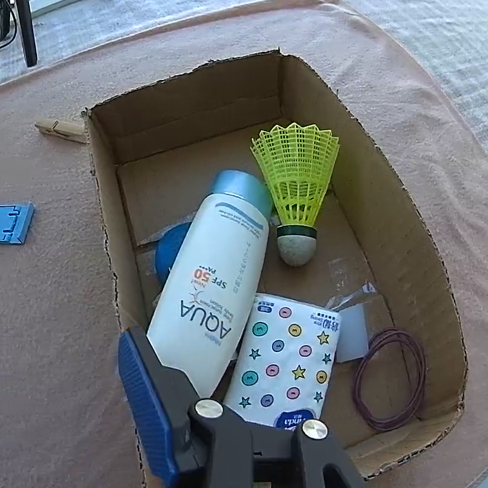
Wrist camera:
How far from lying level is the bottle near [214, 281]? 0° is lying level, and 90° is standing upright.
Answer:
13 degrees
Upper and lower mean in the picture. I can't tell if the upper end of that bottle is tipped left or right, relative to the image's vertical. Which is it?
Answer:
Right
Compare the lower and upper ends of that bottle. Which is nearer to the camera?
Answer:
The lower end
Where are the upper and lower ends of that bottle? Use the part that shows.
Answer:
[244, 172] and [174, 386]
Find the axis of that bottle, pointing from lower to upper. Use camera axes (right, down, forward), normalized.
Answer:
[0.19, -0.73, 0.66]
